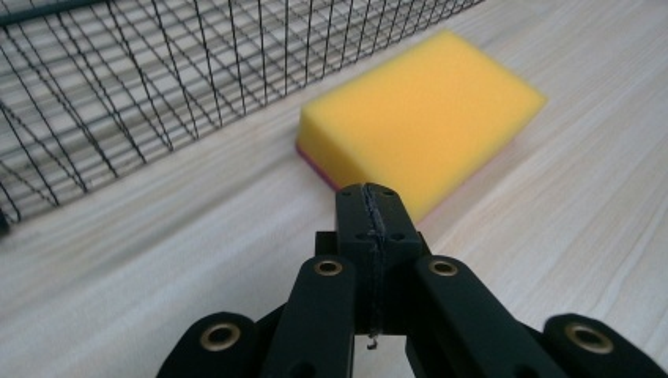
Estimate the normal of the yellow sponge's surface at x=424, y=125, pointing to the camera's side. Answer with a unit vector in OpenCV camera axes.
[0.12, -0.48, -0.87]

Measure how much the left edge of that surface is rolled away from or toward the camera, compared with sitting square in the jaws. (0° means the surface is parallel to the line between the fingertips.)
toward by 7°

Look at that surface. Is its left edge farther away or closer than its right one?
closer

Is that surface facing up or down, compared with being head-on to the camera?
up

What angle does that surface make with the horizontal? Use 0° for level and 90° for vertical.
1°

